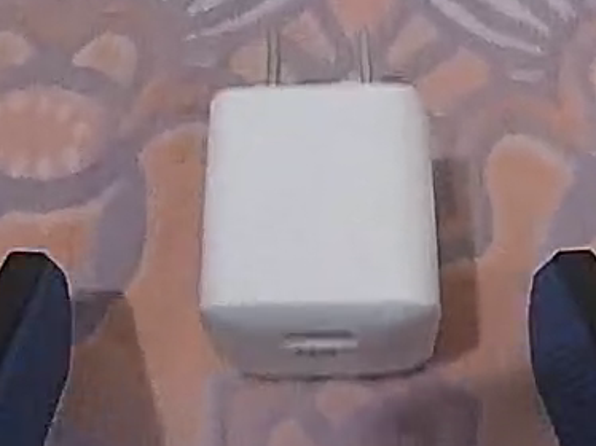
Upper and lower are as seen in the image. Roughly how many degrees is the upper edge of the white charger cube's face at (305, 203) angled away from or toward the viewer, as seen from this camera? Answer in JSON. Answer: {"direction": "away", "degrees": 23}
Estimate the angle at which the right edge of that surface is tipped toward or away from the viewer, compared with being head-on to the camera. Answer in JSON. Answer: {"direction": "toward", "degrees": 6}
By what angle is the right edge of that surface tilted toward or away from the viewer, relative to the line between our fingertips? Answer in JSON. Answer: {"direction": "toward", "degrees": 7}
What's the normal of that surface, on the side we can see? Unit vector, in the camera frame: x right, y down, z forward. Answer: (-0.11, -0.37, -0.92)
